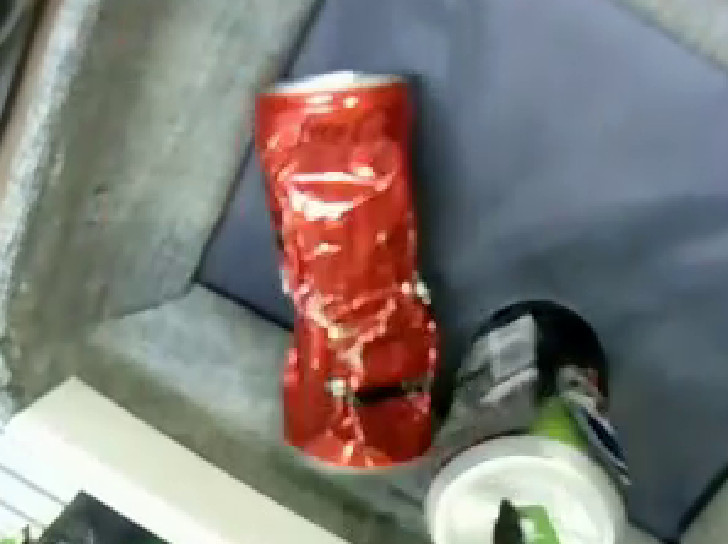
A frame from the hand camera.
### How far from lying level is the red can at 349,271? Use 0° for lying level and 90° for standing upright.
3°.

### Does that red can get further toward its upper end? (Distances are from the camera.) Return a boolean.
False

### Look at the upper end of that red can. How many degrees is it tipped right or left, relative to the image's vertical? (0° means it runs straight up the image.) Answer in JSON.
{"direction": "left", "degrees": 7}

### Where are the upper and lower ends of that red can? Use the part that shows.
323,75 and 371,467

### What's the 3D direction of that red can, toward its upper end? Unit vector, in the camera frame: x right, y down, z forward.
(-0.11, -0.97, -0.20)

